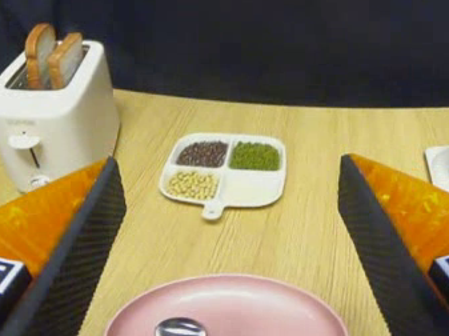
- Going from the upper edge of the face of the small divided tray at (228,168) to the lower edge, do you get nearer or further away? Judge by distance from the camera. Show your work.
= Normal (right, down, forward): (-0.03, -0.74, -0.67)
Result: nearer
